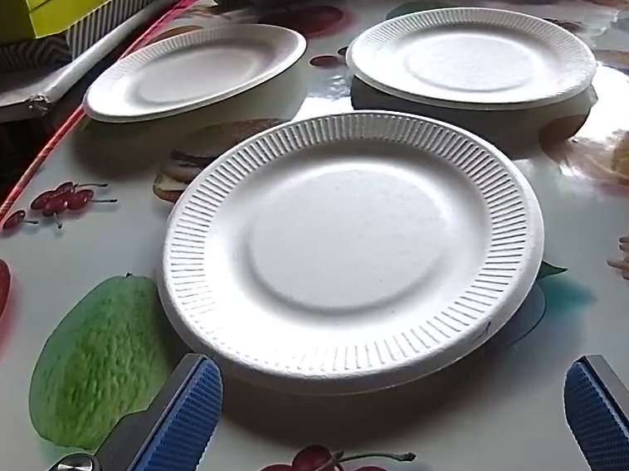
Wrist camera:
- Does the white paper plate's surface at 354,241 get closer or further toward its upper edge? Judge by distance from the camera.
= Further
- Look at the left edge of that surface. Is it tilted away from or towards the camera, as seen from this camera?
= Away
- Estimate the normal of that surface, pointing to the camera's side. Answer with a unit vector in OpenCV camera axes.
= [-0.16, -0.70, -0.70]
